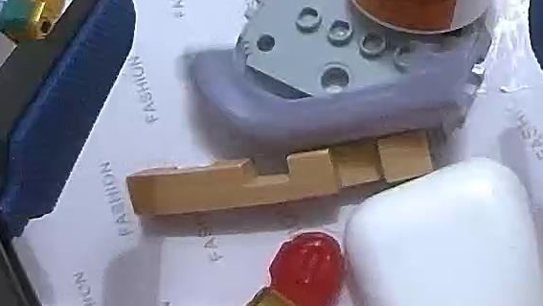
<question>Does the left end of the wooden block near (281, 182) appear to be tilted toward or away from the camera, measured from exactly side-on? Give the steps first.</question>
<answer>Ends: left (128, 198); right (432, 151)
Axis, right to left (right, down, forward): x=-0.96, y=0.18, z=0.22
Result: Away from the camera</answer>
